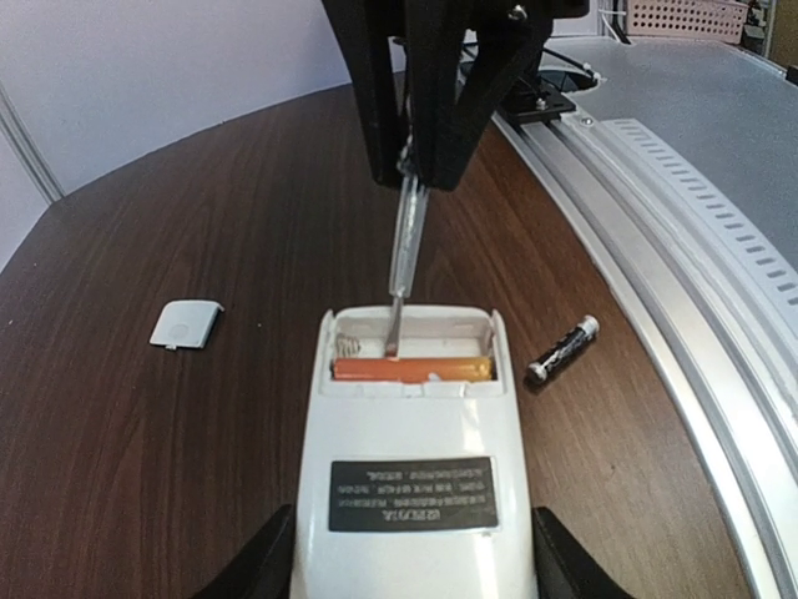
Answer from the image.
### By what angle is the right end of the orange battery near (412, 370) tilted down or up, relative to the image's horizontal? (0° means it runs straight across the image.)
Up by 1 degree

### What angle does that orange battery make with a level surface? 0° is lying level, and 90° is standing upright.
11 degrees

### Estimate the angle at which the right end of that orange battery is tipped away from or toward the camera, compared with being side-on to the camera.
Away by 1 degree

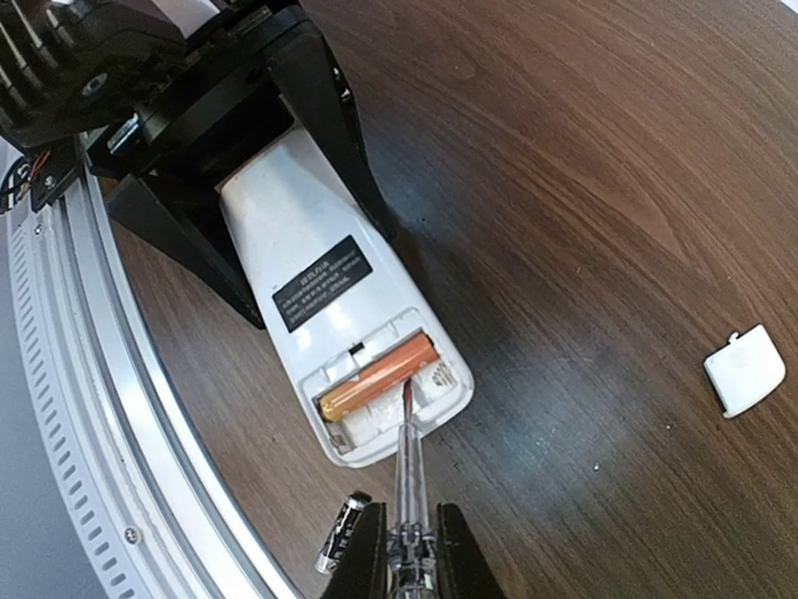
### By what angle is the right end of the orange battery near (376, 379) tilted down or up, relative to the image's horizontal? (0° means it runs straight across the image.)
Up by 33 degrees

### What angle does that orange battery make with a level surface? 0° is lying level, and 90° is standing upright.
11 degrees

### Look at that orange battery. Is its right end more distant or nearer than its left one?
Nearer

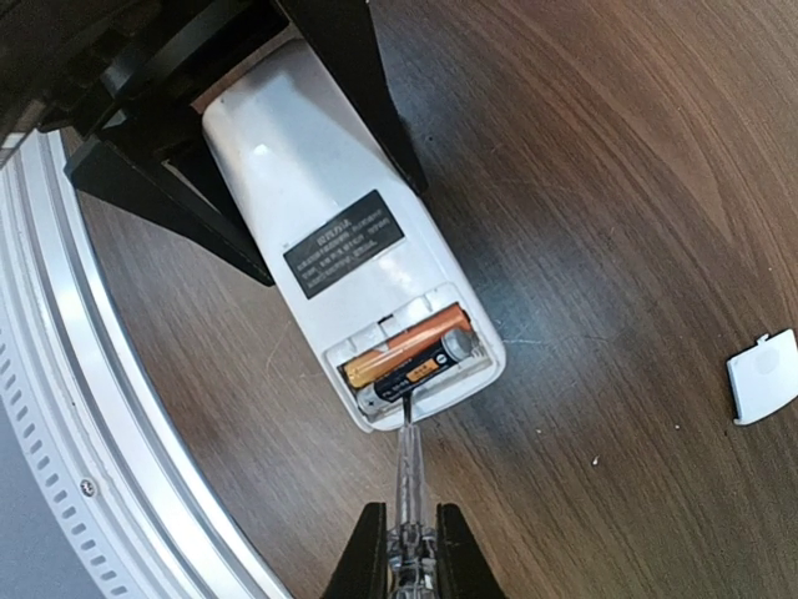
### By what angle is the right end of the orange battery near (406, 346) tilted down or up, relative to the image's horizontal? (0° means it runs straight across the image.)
Up by 32 degrees

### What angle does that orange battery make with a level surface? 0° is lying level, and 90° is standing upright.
14 degrees

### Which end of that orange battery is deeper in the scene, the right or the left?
Left

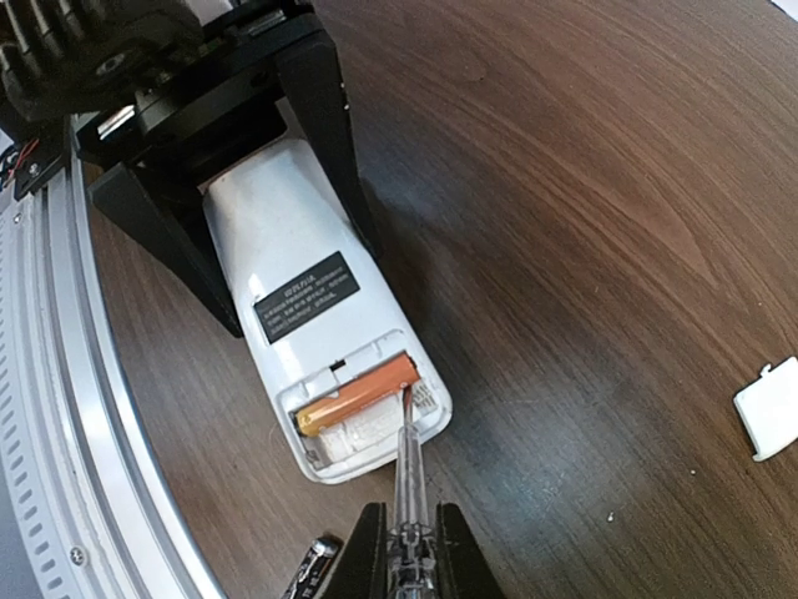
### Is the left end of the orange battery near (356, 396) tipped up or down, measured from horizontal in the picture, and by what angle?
Down by 30 degrees

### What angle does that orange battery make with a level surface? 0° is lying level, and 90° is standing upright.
5 degrees

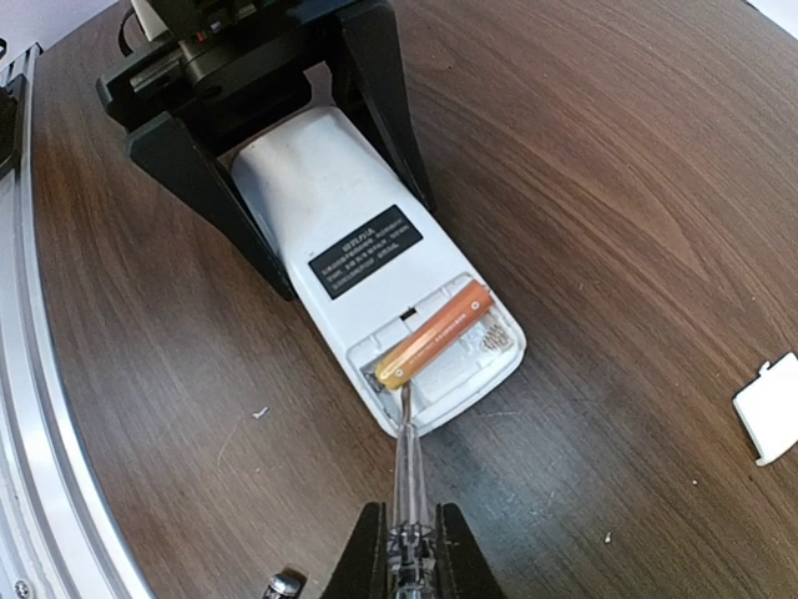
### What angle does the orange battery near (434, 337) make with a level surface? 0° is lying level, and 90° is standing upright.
8 degrees

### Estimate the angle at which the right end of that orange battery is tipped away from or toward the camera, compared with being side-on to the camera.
Away by 5 degrees

